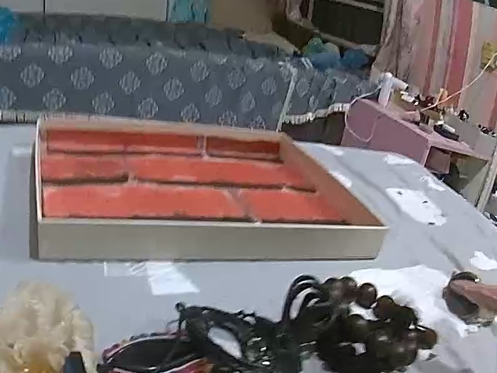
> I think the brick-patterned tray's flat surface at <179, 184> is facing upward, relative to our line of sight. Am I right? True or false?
True
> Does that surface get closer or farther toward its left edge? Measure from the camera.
Closer
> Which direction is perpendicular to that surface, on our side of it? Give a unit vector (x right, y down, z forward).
(0.24, -0.88, -0.40)
